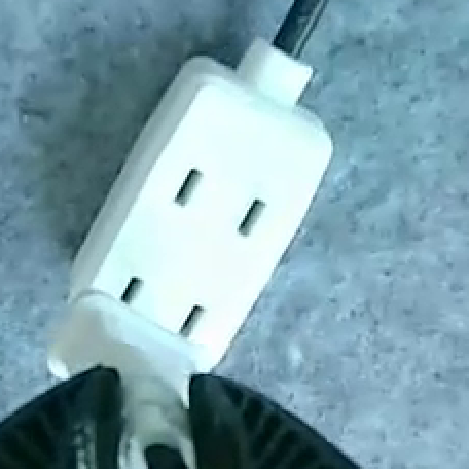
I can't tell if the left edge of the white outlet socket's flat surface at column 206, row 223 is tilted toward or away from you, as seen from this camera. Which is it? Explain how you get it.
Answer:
Normal (right, down, forward): [0.18, 0.31, -0.93]
Result: toward
